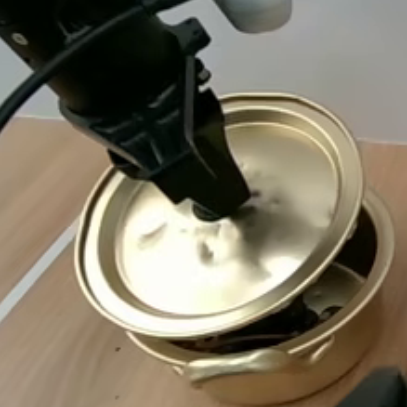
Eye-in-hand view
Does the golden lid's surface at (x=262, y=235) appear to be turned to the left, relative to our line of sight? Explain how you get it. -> Normal (right, down, forward): [-0.41, -0.59, -0.70]
Result: Yes.
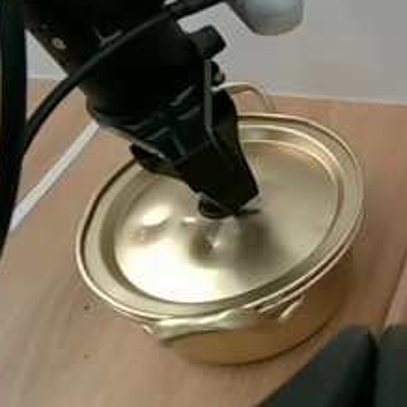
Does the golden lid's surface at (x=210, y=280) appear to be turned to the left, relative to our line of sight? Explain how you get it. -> Normal (right, down, forward): [-0.31, -0.69, -0.65]
Result: Yes.
